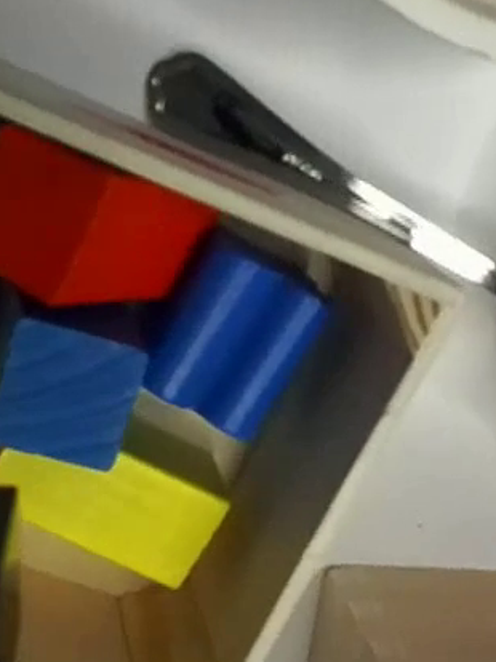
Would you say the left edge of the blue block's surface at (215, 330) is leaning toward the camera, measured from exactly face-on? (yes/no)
Yes.
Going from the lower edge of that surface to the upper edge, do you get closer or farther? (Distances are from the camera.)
Closer.
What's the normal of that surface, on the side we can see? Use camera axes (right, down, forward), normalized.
(0.18, 0.27, -0.95)
